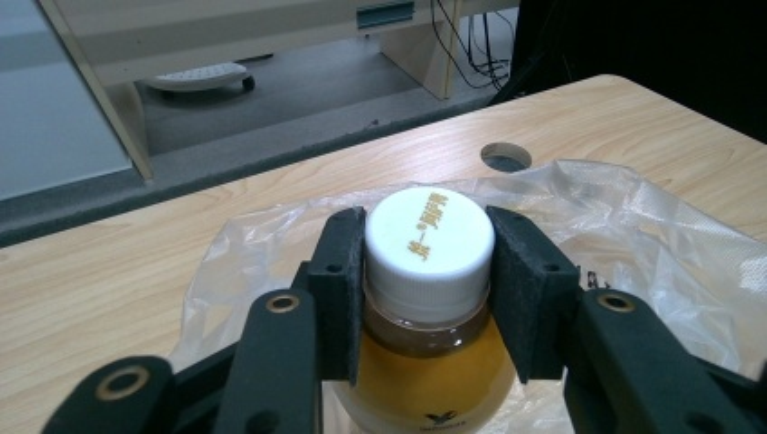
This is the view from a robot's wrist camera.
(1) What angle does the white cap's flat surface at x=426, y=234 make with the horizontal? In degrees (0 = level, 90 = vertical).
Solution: 4°
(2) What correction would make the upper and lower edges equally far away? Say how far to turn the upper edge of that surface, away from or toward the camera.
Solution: turn it 46° toward the camera
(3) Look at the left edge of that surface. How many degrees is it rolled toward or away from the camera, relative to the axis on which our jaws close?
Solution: 2° toward
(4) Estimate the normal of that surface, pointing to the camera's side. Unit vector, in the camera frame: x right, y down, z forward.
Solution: x=0.03, y=-0.75, z=-0.67
